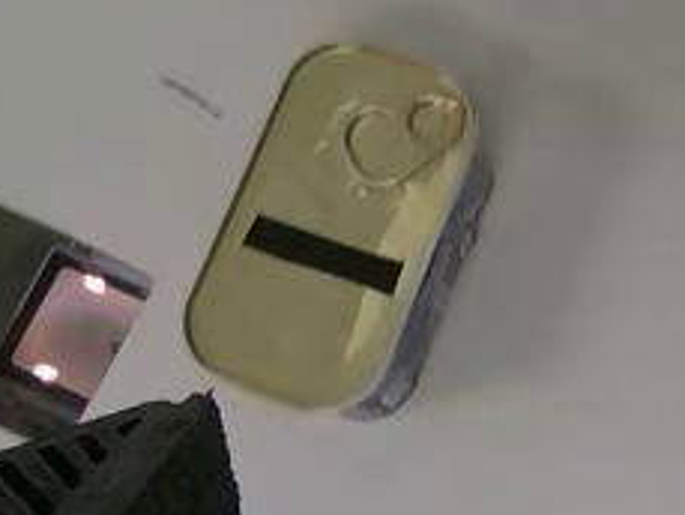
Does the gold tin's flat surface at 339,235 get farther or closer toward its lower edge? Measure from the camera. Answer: closer
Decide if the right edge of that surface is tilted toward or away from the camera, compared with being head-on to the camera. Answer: toward the camera
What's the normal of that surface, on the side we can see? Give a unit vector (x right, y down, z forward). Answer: (-0.23, -0.29, -0.93)
